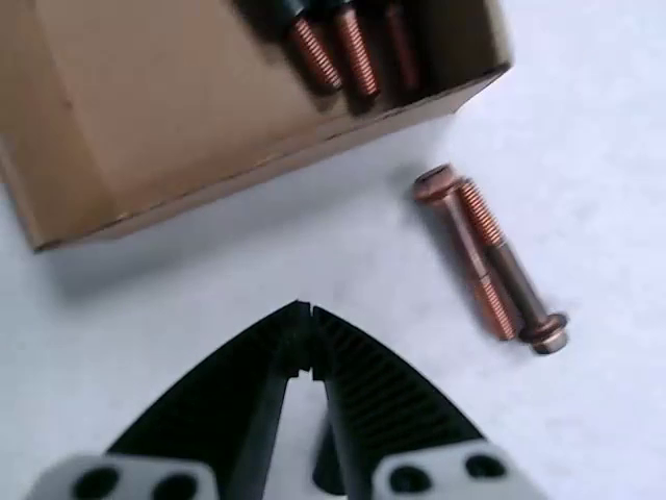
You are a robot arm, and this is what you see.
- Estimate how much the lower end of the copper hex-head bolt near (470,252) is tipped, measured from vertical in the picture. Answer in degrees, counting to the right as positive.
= 24
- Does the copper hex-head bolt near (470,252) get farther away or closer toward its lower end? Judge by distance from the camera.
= Farther away
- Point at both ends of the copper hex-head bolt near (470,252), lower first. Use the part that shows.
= (509,339) and (433,169)
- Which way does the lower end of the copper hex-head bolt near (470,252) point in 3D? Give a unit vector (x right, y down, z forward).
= (0.43, 0.89, 0.12)
